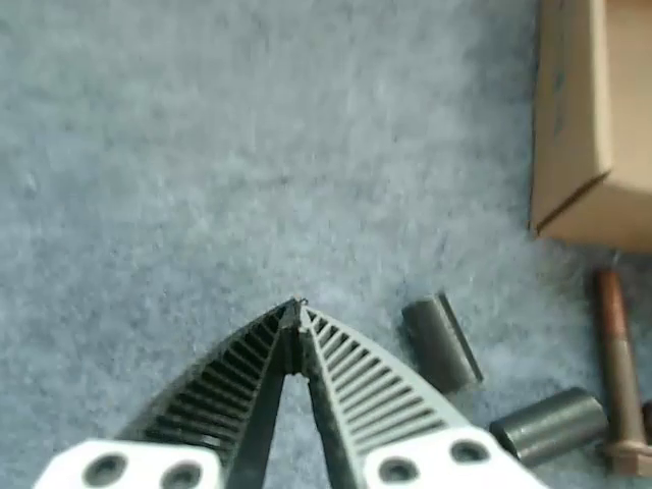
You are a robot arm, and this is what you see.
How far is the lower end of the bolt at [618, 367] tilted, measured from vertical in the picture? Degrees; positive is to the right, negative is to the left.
7
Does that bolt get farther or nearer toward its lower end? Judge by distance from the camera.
Nearer
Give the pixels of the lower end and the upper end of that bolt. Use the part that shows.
[632, 475] and [604, 268]
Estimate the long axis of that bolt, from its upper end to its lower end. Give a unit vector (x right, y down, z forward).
x=-0.14, y=0.88, z=-0.45
